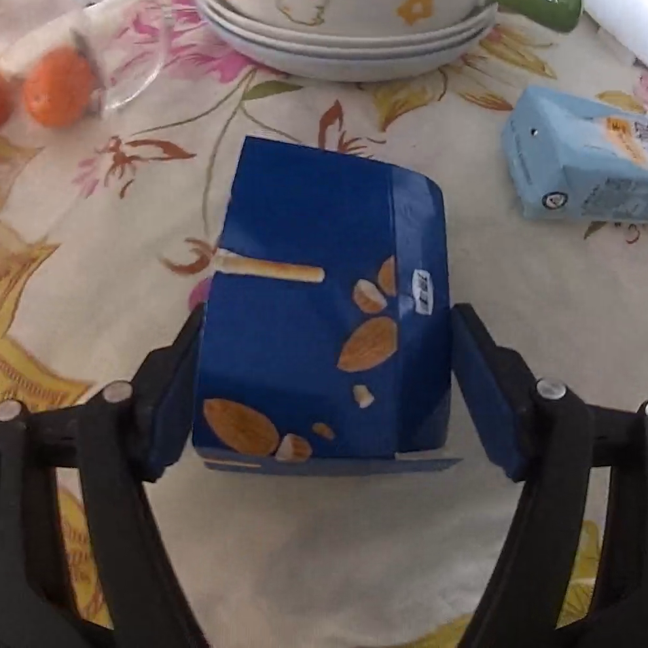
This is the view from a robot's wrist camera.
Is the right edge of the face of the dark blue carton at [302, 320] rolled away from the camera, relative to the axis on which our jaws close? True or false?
True.
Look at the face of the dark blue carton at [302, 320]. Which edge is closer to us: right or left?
Left.
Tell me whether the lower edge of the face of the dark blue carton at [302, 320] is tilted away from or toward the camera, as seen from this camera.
Toward.
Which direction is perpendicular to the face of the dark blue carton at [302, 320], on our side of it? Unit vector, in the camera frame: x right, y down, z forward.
[0.20, -0.26, -0.94]
